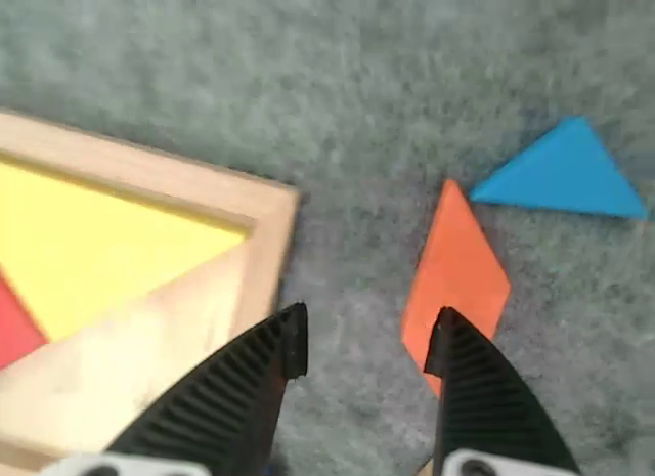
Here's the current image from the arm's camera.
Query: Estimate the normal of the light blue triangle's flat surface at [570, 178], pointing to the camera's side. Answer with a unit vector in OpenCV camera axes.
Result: x=-0.04, y=0.20, z=-0.98
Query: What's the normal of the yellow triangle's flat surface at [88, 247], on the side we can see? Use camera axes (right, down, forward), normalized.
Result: x=-0.03, y=0.18, z=-0.98
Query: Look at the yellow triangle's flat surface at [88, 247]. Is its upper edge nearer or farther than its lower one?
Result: nearer
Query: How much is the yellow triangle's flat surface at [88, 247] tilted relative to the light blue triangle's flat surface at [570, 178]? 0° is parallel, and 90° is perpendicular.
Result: 1 degree
